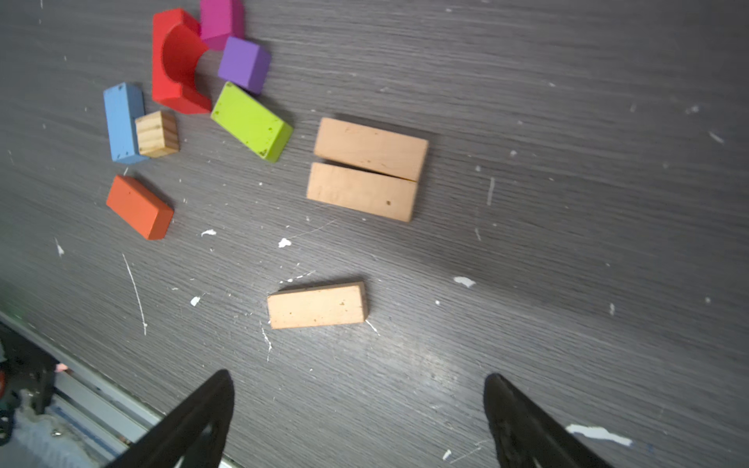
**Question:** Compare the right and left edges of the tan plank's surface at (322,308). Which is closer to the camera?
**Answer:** Right.

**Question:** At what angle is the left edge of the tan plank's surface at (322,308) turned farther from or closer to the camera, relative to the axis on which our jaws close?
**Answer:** Farther by 17°.

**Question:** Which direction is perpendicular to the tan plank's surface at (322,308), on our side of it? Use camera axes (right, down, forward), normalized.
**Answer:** [-0.22, 0.04, -0.97]

